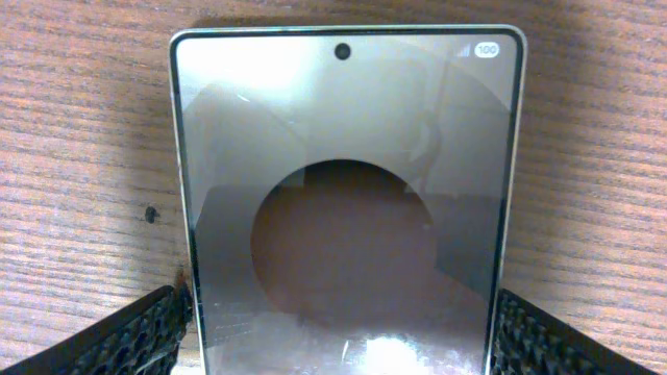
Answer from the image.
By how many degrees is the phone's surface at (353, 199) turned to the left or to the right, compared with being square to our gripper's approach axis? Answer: 1° to the left.
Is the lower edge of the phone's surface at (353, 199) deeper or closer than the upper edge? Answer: Deeper.
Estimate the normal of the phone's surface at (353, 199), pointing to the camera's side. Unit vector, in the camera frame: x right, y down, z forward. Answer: x=-0.02, y=0.23, z=-0.97
